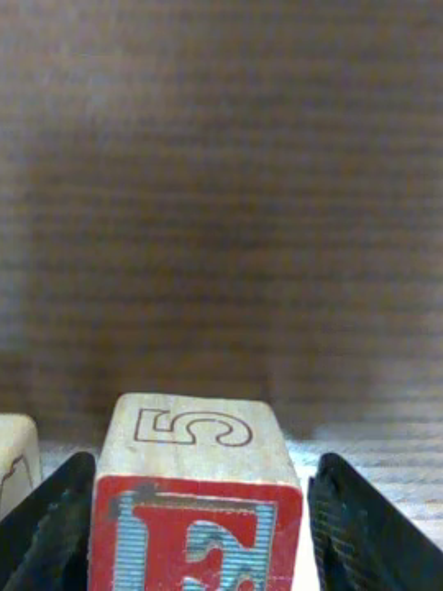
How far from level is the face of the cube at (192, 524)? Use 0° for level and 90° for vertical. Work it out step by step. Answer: Normal (right, down, forward): (0.06, 0.10, -0.99)
Up: (0.06, 0.21, -0.98)
Result: 6°
